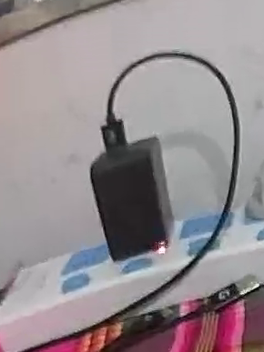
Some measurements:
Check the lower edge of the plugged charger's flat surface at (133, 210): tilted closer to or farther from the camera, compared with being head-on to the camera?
Farther.
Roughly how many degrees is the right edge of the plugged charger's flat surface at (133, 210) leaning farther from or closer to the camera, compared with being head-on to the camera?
Closer by 4 deg.
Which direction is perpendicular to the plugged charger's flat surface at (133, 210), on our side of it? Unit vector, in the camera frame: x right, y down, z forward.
[-0.08, 0.30, -0.95]
